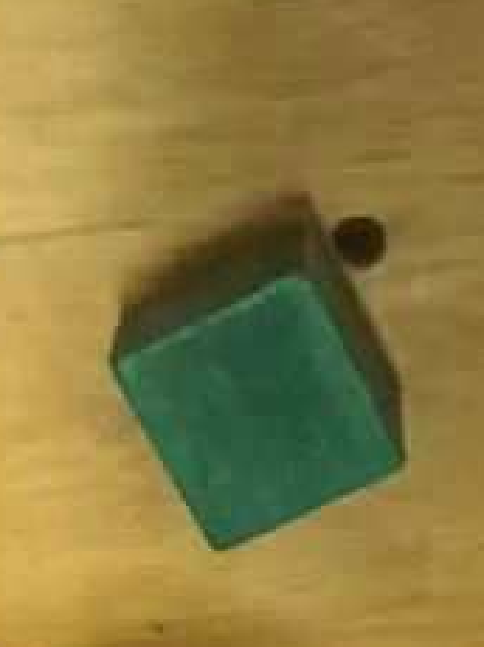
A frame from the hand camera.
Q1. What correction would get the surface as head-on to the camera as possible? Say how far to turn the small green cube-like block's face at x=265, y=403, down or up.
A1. turn it 20 degrees up

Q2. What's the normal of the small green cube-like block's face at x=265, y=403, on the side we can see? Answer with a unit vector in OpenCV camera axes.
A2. [-0.12, 0.31, -0.94]

